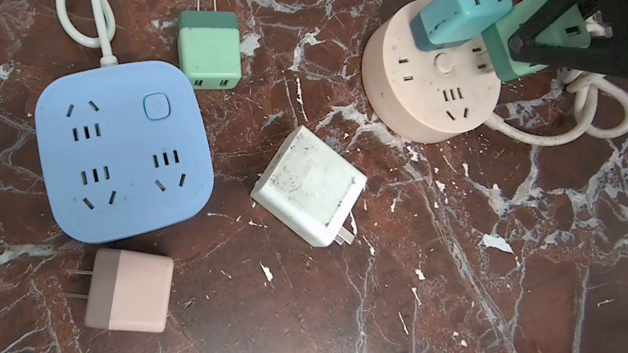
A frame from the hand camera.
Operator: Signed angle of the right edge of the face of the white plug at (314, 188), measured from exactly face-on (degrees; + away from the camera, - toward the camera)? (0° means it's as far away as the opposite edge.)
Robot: 24
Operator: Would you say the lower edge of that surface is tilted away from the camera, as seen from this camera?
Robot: No.
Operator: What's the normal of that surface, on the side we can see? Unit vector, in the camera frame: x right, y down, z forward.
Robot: [0.40, -0.16, -0.90]
